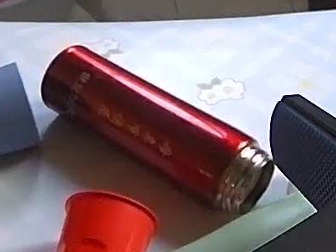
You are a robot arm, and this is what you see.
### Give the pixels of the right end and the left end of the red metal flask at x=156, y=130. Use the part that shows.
x=264, y=193 and x=49, y=64

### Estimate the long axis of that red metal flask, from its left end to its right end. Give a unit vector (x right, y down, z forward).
x=0.77, y=0.46, z=-0.43

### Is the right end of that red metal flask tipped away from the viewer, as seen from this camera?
No.

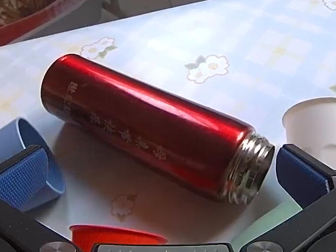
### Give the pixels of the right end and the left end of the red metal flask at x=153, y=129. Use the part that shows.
x=263, y=182 and x=46, y=71

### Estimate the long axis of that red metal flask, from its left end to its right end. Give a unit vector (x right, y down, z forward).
x=0.82, y=0.40, z=-0.41

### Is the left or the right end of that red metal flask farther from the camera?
Left.

